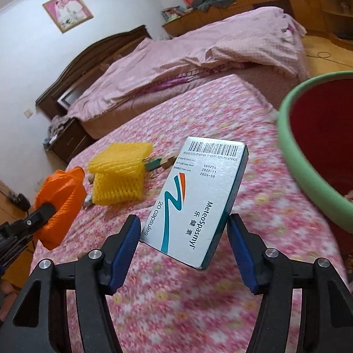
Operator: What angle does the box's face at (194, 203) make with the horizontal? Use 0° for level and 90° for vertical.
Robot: 13°.
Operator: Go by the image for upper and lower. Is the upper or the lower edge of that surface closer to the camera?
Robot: Lower.
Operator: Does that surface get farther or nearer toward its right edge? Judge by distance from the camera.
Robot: Nearer.
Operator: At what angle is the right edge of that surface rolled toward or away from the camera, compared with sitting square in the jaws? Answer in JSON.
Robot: {"direction": "toward", "degrees": 22}
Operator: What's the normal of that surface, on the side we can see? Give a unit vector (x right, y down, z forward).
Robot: [-0.41, -0.43, -0.80]
